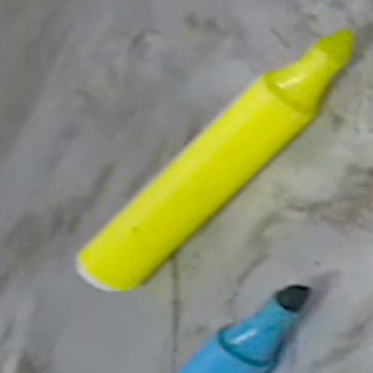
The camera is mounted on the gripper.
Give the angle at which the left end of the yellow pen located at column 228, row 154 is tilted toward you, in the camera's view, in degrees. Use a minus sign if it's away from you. -41
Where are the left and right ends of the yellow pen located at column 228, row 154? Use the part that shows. column 93, row 284 and column 353, row 35
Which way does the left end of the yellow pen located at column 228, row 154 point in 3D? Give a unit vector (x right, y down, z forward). (-0.48, 0.56, 0.67)
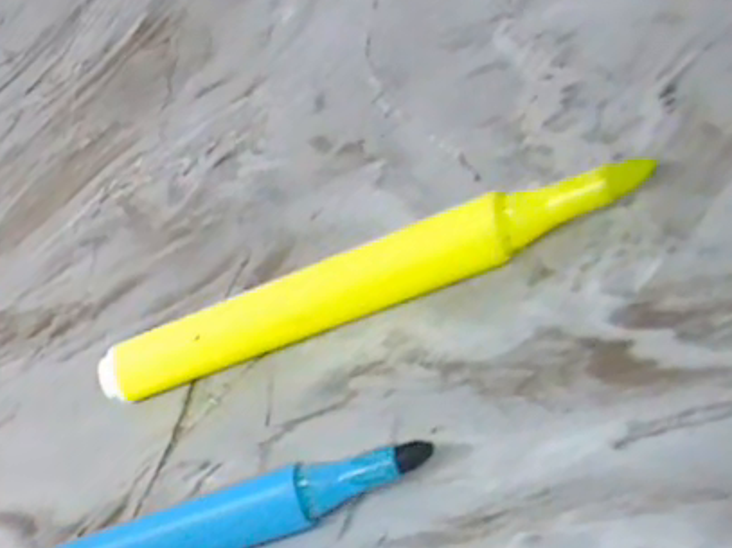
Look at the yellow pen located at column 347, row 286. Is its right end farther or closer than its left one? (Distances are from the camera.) Closer.
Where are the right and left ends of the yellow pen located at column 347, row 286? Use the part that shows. column 654, row 164 and column 101, row 384
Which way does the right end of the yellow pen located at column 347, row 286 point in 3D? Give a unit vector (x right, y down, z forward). (0.92, -0.28, -0.26)
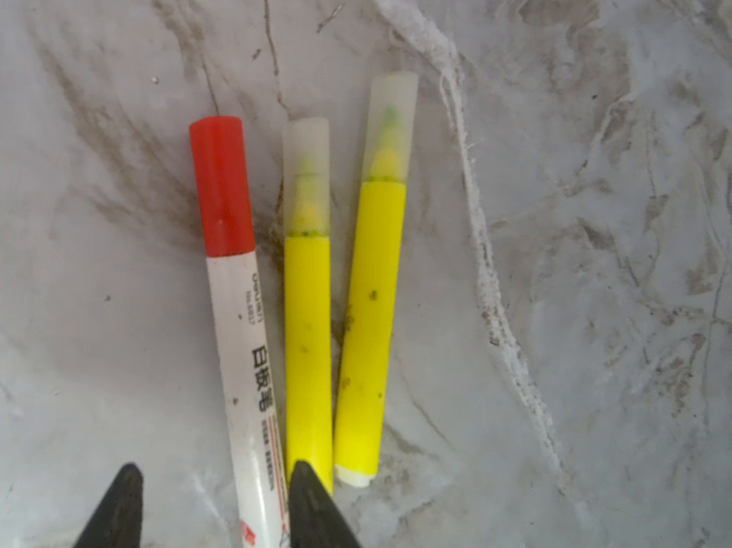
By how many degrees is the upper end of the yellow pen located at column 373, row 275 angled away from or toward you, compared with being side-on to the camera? 0 degrees.
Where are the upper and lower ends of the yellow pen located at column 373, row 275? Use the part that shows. column 394, row 71 and column 352, row 485
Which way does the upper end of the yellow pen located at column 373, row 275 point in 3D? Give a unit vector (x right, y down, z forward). (0.11, -0.99, 0.01)
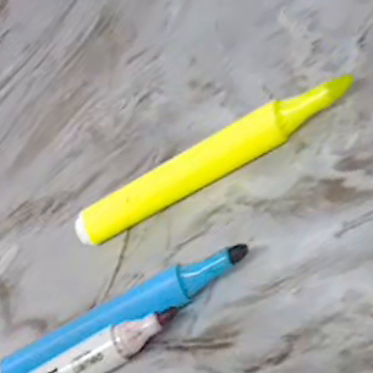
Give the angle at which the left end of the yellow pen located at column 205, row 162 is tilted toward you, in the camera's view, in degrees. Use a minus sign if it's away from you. -20
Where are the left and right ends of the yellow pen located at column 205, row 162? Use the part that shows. column 77, row 234 and column 353, row 79
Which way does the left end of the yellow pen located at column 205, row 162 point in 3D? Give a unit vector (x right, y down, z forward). (-0.86, 0.37, 0.36)
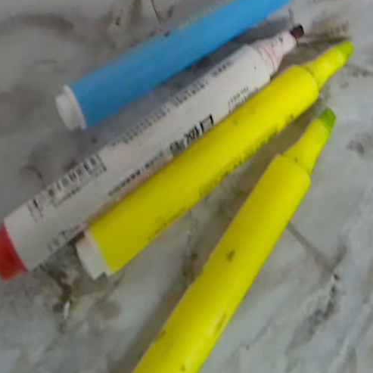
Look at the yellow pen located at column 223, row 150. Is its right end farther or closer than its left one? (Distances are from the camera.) Farther.
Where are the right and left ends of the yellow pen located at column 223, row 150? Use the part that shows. column 351, row 43 and column 83, row 267
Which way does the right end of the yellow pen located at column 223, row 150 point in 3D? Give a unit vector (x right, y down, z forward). (0.80, -0.58, 0.17)
